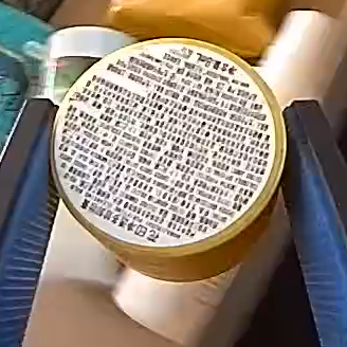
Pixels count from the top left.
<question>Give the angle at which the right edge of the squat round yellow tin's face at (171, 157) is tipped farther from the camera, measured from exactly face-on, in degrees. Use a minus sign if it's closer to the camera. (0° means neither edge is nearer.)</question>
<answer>-3</answer>
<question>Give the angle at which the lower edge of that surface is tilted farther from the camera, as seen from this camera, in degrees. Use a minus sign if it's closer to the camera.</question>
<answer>-24</answer>
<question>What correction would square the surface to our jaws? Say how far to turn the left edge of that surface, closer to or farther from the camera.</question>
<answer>turn it 4° closer to the camera</answer>
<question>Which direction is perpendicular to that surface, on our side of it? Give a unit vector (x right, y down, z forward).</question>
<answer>[-0.05, -0.38, -0.92]</answer>
